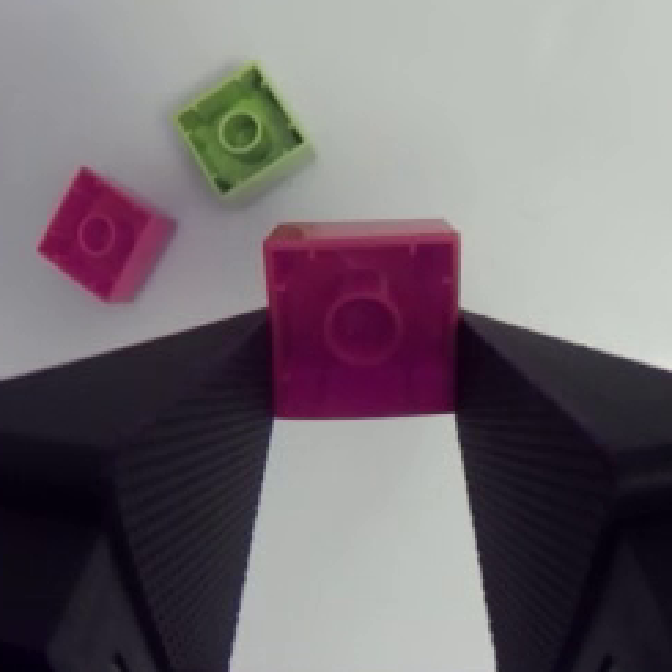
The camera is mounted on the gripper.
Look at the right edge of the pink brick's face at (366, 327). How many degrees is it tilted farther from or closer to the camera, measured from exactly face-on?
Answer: 0°
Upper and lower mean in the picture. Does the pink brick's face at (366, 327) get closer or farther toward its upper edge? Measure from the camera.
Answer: closer
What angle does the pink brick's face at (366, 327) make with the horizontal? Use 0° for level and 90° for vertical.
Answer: 15°
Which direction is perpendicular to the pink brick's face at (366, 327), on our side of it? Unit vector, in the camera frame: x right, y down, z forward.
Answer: [-0.04, 0.33, -0.94]
